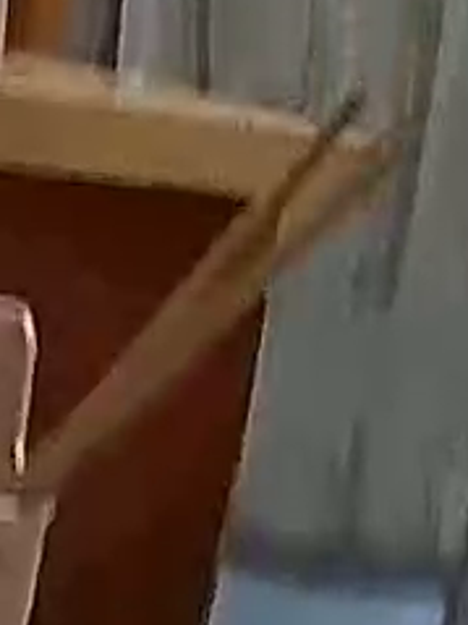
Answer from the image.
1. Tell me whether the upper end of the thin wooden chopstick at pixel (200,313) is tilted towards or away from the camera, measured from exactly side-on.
towards the camera
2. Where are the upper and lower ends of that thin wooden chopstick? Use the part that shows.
(370,132) and (25,493)
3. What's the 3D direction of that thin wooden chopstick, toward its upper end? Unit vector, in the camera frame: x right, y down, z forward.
x=0.68, y=-0.68, z=-0.26
